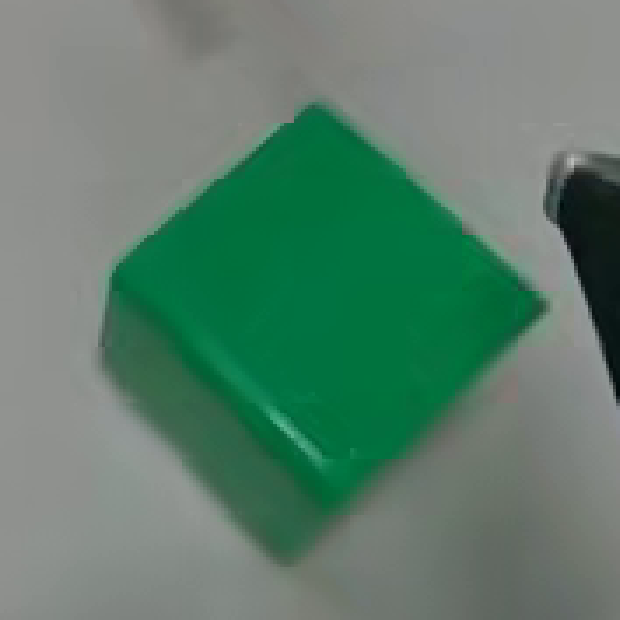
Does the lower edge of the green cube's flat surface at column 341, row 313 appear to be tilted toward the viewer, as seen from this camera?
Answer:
yes
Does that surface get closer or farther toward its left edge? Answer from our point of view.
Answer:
closer
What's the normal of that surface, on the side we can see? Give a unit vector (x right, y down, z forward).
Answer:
(0.14, -0.39, -0.91)
